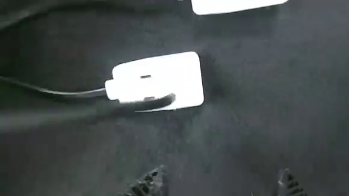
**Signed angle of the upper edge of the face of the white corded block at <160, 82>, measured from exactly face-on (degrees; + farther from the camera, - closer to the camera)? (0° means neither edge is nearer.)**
-16

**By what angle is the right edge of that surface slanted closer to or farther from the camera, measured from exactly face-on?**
Closer by 4°.

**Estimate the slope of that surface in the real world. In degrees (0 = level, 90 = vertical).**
8°.

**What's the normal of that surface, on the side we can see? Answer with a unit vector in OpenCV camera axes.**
x=-0.02, y=0.33, z=-0.94

